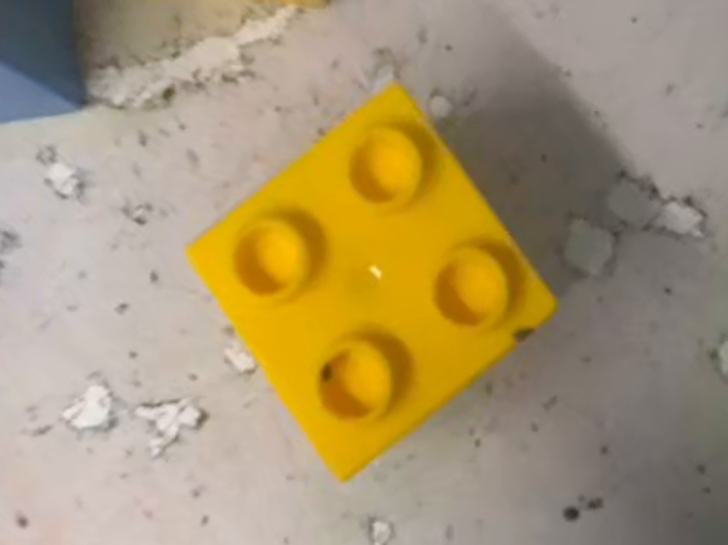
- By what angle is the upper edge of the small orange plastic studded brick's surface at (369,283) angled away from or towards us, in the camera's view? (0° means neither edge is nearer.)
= 4° away from us
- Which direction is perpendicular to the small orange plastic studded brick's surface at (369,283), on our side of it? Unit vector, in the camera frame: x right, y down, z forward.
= [-0.03, -0.08, -1.00]
